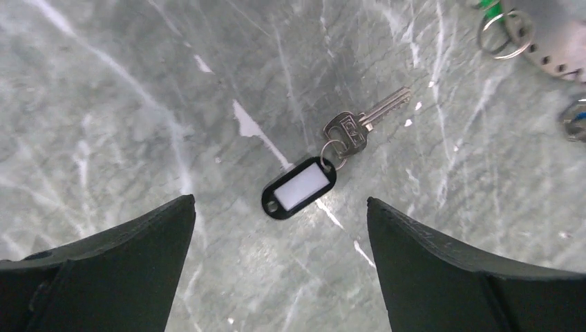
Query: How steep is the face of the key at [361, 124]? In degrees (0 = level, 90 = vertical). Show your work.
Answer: Normal (right, down, forward): x=0.08, y=0.28, z=-0.96
Up: x=0.08, y=0.30, z=-0.95
Result: 1°.
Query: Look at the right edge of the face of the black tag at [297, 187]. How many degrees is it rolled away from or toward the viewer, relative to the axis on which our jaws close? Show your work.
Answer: Normal (right, down, forward): x=0.08, y=0.28, z=-0.96
Line between the fingertips: x=1.00, y=0.01, z=0.00
Result: 5° away.
